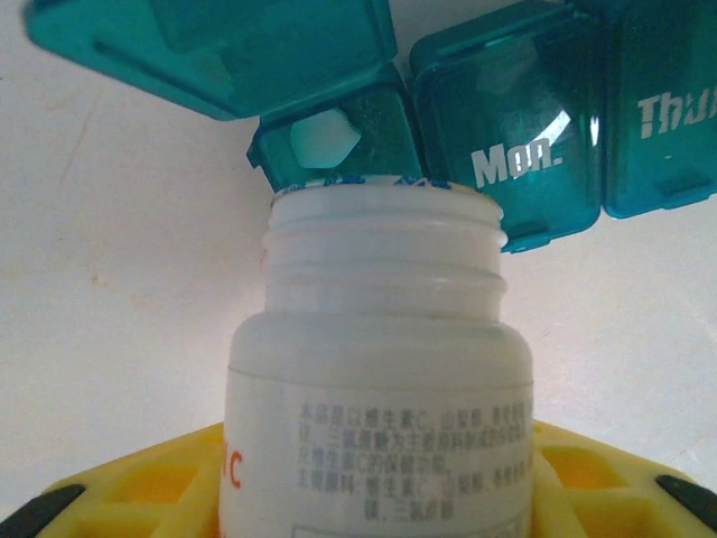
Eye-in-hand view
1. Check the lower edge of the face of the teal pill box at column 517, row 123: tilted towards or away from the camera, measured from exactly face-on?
Away
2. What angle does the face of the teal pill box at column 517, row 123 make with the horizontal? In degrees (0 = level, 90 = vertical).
3 deg
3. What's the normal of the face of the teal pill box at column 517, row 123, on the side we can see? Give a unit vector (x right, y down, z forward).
(0.04, 0.59, -0.81)
